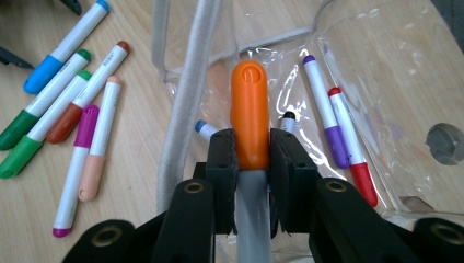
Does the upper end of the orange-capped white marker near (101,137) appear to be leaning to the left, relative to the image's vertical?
no
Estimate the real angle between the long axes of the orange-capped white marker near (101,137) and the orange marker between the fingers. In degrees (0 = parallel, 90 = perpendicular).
9 deg
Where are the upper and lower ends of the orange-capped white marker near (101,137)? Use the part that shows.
(116,76) and (85,201)
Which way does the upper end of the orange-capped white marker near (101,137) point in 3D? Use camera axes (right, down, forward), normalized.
[0.12, -0.97, 0.21]
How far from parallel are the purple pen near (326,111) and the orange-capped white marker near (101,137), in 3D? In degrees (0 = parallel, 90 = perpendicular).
21 deg
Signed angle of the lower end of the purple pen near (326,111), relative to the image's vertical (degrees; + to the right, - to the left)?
18
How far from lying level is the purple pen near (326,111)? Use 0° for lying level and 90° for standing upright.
0 deg
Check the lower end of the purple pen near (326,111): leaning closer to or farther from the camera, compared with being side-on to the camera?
closer
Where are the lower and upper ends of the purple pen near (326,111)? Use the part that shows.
(344,168) and (307,55)
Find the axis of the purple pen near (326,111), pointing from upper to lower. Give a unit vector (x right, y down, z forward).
[0.24, 0.95, -0.18]
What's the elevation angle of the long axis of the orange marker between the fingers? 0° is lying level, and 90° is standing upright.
2 deg
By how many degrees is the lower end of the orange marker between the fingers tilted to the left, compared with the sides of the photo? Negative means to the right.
-3
